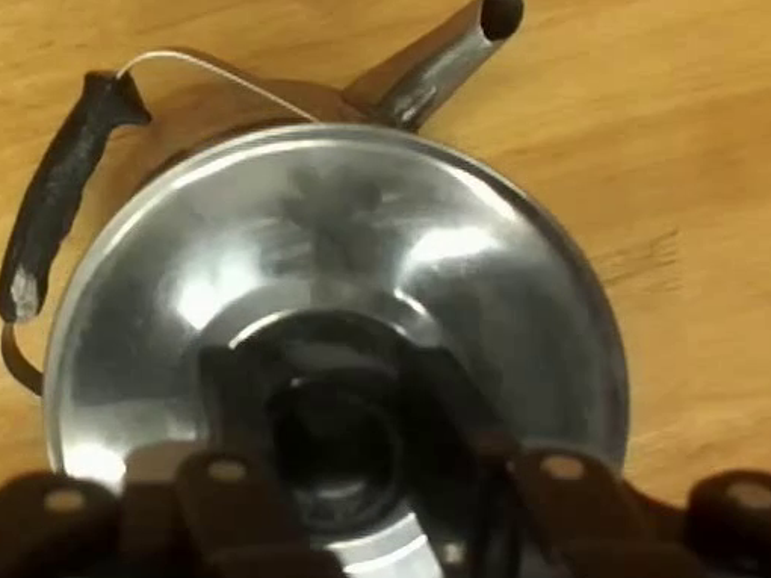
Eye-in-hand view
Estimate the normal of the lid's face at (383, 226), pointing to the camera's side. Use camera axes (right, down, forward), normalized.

[0.10, 0.13, -0.99]

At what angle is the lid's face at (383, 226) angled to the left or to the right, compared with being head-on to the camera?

6° to the right

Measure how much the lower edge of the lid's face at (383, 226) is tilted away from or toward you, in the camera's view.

5° away from me

